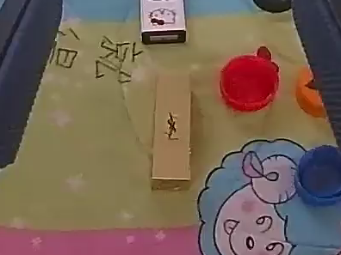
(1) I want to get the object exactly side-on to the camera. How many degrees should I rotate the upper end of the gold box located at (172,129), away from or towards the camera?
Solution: Turn it 29° towards the camera
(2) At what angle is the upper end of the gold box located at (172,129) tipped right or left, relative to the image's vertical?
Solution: 2° right
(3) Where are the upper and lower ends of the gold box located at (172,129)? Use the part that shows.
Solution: (173,68) and (170,189)
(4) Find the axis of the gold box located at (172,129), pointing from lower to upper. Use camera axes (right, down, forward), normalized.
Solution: (0.03, -0.88, 0.47)
